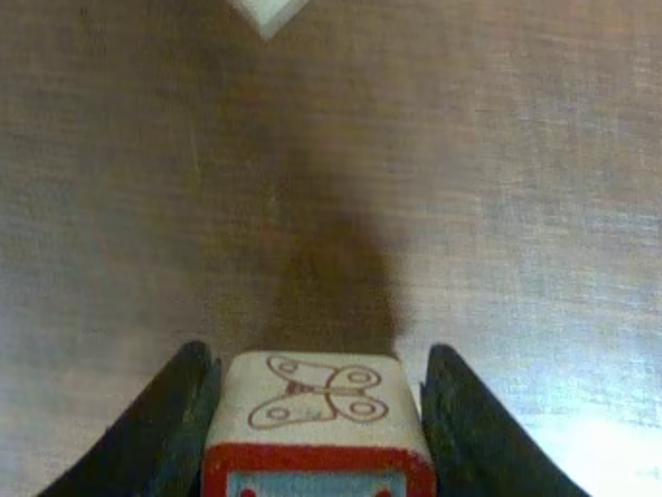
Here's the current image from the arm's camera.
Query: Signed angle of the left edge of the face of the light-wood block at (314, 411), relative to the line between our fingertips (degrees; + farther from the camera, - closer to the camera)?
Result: -2
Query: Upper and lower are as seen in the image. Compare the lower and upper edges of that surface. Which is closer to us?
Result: lower
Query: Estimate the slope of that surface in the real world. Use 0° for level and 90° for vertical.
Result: 89 deg
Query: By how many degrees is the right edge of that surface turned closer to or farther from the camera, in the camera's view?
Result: farther by 5 deg
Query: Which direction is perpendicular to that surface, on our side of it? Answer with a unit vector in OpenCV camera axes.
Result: x=0.04, y=-0.97, z=-0.23
